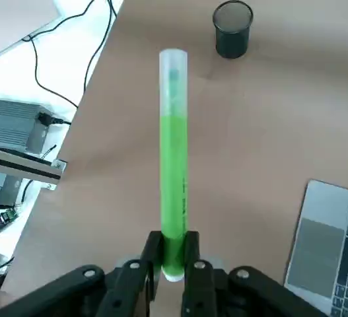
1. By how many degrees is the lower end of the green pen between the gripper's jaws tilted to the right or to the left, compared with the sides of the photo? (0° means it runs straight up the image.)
0°
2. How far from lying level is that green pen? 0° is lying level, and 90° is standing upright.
15°
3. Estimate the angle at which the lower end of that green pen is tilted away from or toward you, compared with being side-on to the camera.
4° away
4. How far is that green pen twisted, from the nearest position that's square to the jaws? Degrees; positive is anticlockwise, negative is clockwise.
-1
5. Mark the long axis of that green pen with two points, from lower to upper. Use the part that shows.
(174, 281) and (174, 49)
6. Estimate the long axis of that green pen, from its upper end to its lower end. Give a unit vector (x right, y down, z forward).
(0.00, 1.00, 0.04)
